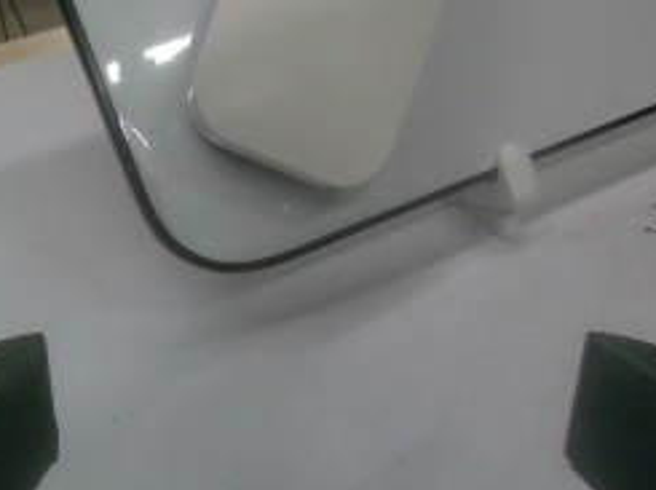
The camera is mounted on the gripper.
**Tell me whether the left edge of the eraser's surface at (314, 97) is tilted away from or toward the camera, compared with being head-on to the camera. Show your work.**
Normal (right, down, forward): (0.33, -0.02, -0.94)
Result: toward

